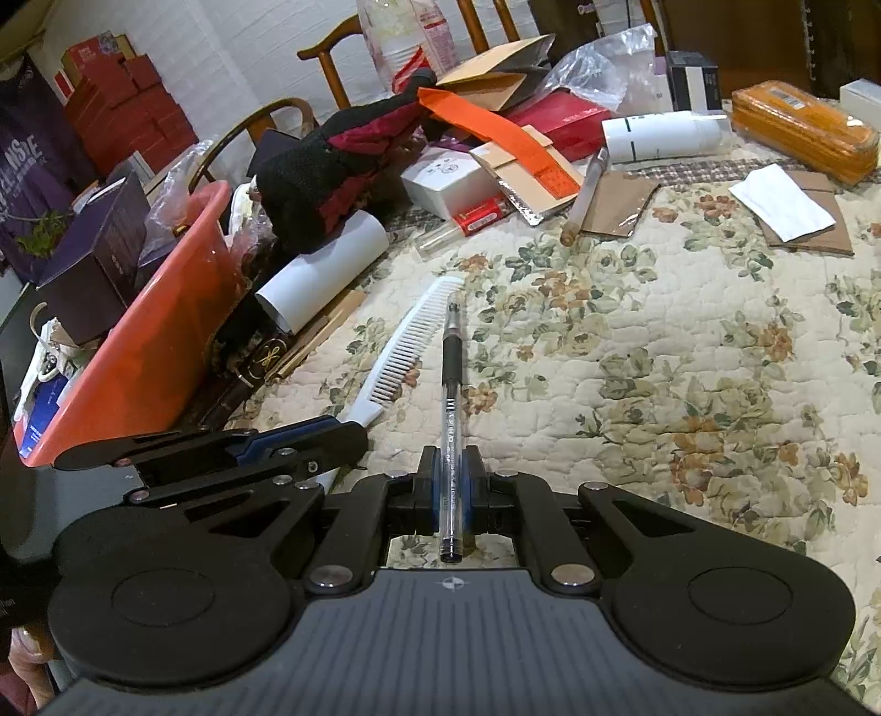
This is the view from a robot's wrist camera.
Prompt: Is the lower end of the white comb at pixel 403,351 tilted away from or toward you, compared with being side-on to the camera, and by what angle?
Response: 28° toward

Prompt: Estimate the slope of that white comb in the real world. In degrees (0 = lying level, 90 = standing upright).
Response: 3°

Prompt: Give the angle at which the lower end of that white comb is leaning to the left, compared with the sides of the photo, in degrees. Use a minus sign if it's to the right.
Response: 32

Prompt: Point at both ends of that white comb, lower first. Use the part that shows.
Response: 354,430 and 453,273

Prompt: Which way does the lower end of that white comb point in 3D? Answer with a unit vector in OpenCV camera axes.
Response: (-0.44, 0.76, -0.47)

